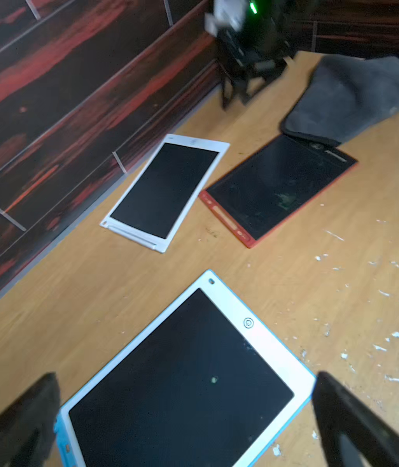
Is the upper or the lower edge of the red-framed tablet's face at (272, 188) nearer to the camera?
The lower edge.
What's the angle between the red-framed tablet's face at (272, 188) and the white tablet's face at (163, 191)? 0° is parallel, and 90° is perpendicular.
1 degree.
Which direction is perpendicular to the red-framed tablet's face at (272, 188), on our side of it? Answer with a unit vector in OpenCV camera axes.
(-0.22, -0.56, -0.80)
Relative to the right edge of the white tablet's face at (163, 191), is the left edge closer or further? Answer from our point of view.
Further.
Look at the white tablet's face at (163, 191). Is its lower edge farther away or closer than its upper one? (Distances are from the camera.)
Closer.
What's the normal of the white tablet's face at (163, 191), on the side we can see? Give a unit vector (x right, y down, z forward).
(-0.21, -0.56, -0.80)
